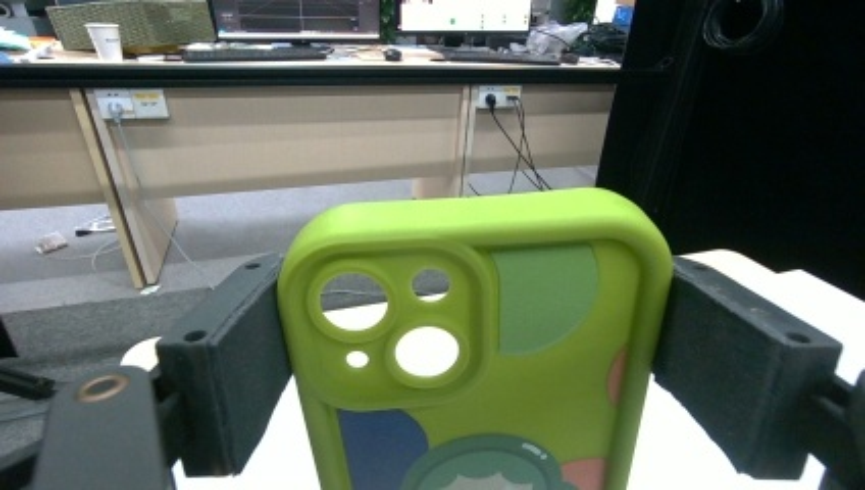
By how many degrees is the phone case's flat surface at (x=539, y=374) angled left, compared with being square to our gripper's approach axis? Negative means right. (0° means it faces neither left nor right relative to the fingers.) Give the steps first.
Normal (right, down, forward): x=0.05, y=0.32, z=-0.95
Fingers: x=0.00, y=-0.30, z=0.95
Result: -3
